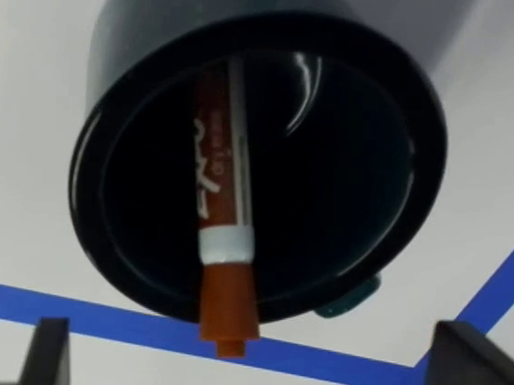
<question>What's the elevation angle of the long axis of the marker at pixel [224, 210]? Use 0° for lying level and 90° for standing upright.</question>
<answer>46°</answer>
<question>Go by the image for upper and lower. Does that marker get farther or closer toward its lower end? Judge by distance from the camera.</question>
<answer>closer</answer>
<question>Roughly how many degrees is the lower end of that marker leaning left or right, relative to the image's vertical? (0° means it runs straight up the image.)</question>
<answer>3° right</answer>
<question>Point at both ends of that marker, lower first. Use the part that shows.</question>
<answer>[231, 357] and [217, 59]</answer>
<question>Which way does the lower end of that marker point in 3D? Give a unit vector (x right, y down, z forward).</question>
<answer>(0.06, 0.98, -0.19)</answer>
